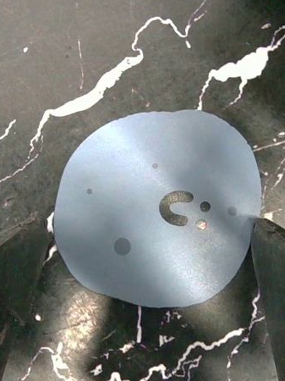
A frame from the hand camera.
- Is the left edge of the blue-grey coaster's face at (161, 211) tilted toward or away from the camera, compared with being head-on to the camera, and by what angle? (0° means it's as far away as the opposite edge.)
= 0°
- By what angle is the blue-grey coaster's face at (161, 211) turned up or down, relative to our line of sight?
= up by 3°
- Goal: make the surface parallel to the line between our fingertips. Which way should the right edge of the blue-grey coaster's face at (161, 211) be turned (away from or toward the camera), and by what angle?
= 0°
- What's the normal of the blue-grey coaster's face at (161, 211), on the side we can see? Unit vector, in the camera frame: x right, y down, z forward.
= (-0.05, -0.11, -0.99)
